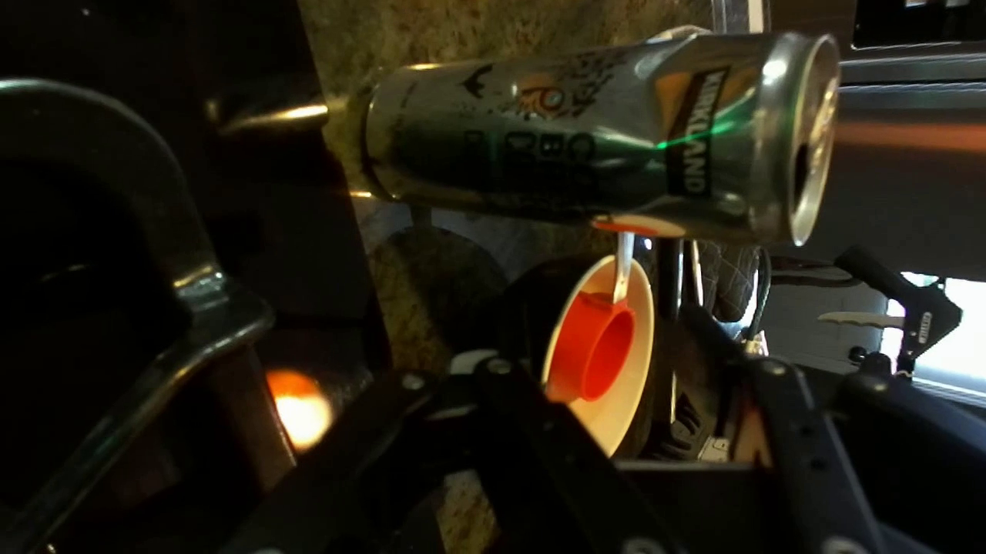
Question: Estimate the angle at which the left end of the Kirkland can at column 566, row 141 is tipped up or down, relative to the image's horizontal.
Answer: 0°

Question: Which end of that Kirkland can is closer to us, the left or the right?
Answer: the right end

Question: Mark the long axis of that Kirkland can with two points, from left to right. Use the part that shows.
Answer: column 325, row 139 and column 834, row 143

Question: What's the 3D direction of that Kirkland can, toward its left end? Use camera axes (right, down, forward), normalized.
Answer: (-0.79, -0.15, 0.60)

